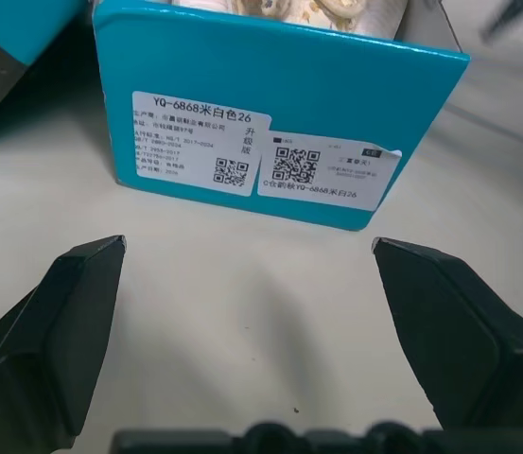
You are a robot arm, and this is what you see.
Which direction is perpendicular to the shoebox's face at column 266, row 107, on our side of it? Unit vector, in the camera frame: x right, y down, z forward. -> x=-0.08, y=0.75, z=-0.66
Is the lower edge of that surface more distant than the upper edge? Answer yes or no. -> Yes
